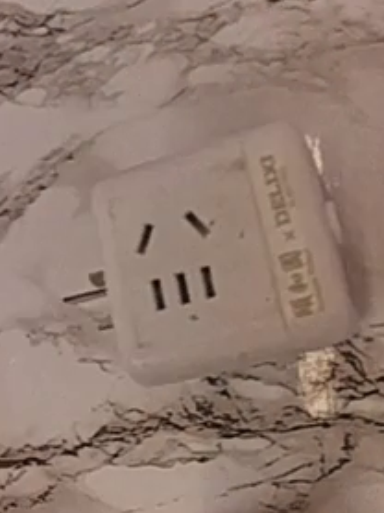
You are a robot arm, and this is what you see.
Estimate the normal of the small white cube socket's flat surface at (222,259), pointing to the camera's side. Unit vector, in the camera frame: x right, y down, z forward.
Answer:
(-0.29, -0.12, -0.95)
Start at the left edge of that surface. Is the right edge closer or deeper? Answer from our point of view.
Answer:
Closer
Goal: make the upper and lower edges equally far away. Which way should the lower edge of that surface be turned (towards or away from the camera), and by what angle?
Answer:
Turn it 7 degrees away from the camera
